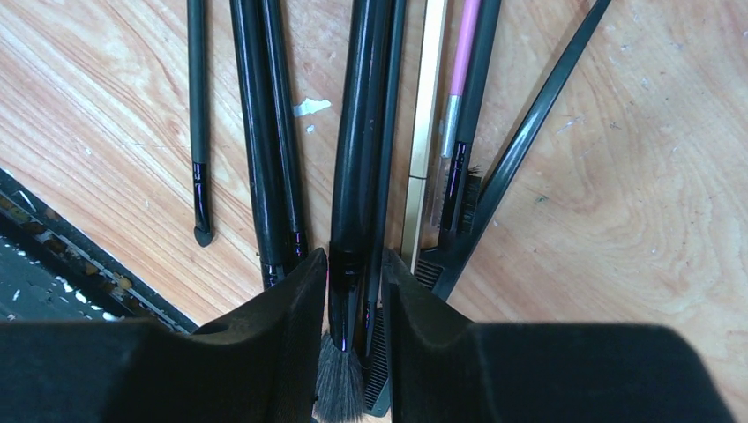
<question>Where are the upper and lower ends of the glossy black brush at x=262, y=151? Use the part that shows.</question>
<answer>x=242, y=0 and x=279, y=286</answer>
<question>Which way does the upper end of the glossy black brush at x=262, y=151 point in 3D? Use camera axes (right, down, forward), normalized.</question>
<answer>(-0.01, -0.91, -0.41)</answer>
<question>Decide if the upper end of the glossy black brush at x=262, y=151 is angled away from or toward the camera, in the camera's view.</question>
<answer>Toward</answer>
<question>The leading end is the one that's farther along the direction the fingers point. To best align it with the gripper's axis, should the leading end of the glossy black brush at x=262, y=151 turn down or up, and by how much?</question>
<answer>Turn it down by 64°</answer>
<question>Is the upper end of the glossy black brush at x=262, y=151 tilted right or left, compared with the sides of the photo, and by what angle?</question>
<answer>Left by 7°</answer>
